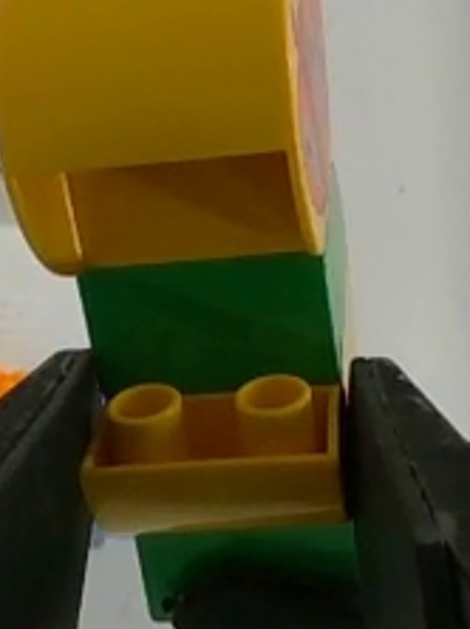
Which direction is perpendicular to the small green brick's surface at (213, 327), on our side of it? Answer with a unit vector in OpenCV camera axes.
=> [-0.01, 0.50, -0.87]
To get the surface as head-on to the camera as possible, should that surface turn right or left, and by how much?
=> Turn it right by 2 degrees.
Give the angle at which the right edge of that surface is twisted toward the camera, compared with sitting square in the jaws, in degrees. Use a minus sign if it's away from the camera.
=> -2
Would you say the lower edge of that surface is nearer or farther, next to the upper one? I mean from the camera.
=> Farther.
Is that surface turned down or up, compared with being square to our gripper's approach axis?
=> Up.
